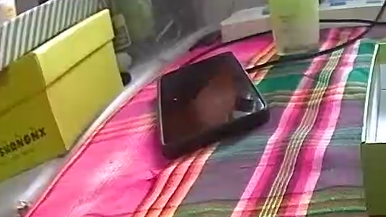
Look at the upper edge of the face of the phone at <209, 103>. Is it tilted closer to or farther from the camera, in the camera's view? Farther
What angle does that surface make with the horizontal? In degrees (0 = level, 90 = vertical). 3 deg
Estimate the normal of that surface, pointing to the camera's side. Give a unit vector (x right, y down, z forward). [-0.29, -0.88, -0.38]
